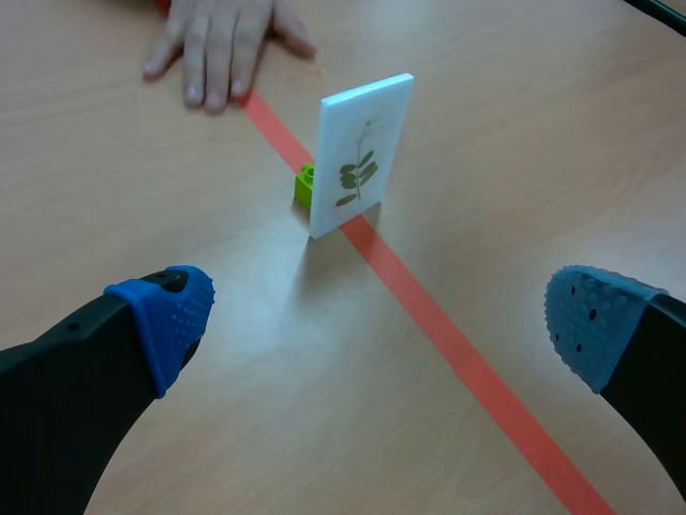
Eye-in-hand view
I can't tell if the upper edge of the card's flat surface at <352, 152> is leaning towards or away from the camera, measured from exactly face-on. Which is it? Towards
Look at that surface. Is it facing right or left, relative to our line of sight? Right
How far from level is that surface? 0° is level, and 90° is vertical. 85°
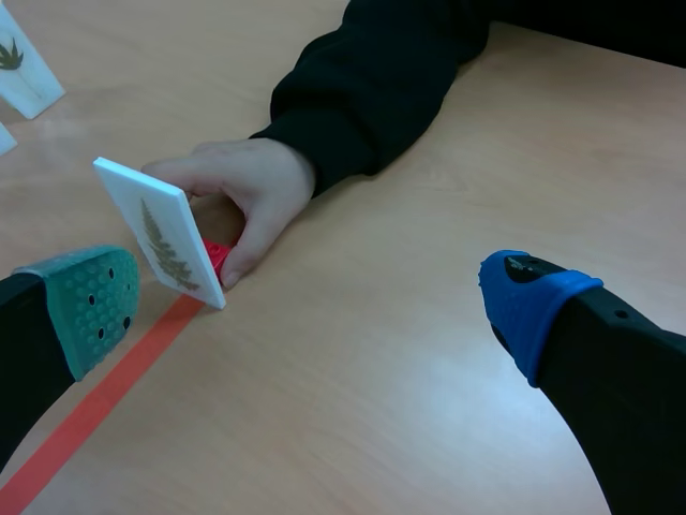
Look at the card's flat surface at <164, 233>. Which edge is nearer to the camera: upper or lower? Upper
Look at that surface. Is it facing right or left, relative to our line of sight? Left
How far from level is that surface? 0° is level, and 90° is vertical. 85°
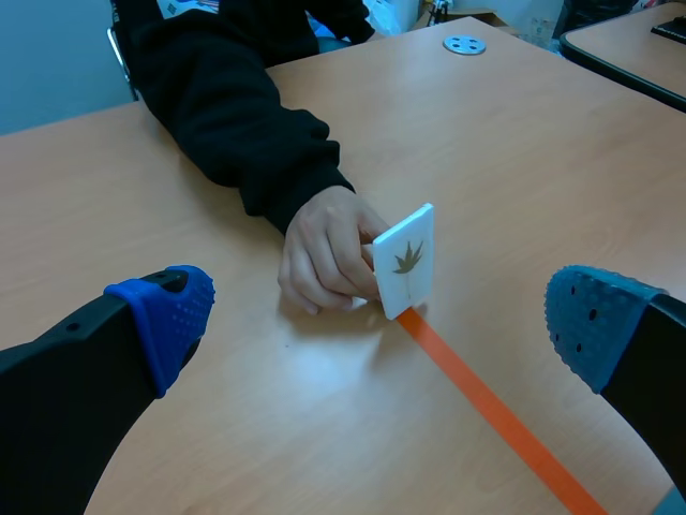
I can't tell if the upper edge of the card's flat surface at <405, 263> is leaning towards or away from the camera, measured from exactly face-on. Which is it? Towards
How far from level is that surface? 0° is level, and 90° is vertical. 77°
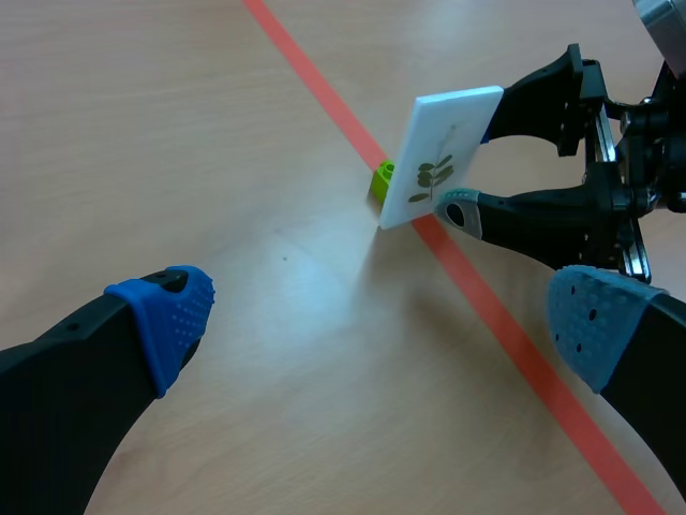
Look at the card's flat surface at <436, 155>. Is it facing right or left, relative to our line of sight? Right
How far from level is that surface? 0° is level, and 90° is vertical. 84°
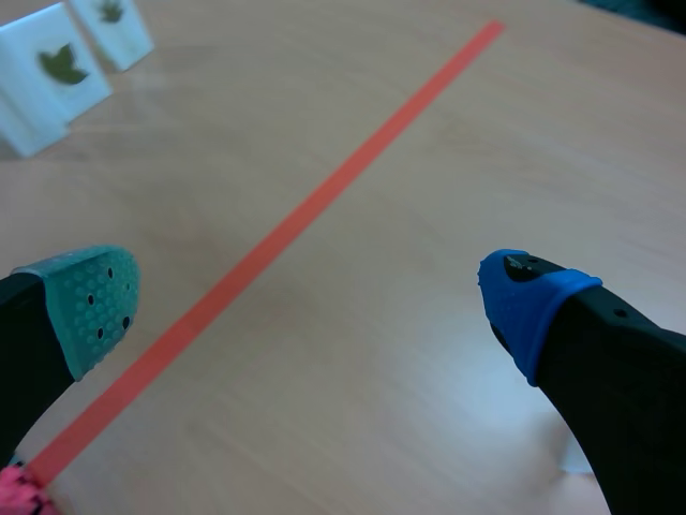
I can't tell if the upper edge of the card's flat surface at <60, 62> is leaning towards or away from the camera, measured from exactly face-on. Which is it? Towards
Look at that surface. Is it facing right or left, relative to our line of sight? Right
